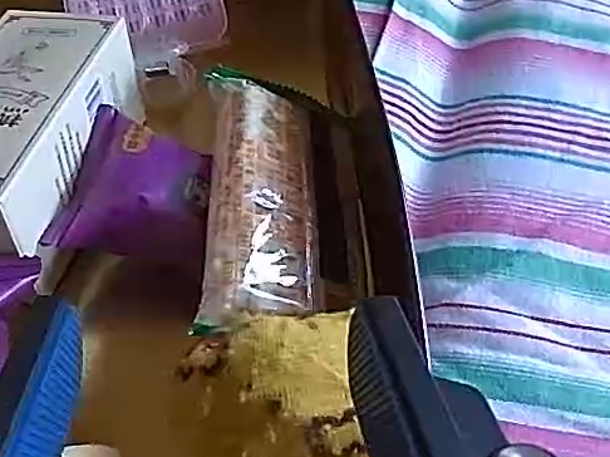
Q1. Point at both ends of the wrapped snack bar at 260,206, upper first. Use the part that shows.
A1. 260,78 and 259,334

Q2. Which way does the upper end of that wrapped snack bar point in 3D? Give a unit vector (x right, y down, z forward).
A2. [-0.03, -0.79, 0.62]

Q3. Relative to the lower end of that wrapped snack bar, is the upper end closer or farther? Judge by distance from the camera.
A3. Farther

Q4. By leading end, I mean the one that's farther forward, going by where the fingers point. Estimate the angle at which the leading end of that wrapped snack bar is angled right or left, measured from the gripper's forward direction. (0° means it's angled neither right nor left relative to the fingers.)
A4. Right by 3 degrees

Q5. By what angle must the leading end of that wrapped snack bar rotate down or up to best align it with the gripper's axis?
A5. Turn it down by 28 degrees

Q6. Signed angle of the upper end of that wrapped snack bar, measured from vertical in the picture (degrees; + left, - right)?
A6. 0

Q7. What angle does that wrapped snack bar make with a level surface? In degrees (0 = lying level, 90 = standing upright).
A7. 1 degree

